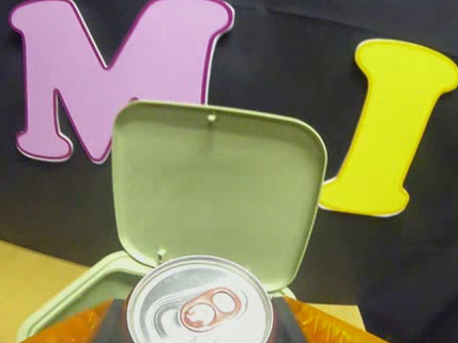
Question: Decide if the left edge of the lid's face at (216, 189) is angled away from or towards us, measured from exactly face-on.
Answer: Away.

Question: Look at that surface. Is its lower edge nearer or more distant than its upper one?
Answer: More distant.

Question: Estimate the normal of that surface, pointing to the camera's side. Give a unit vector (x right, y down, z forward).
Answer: (-0.29, 0.36, -0.89)

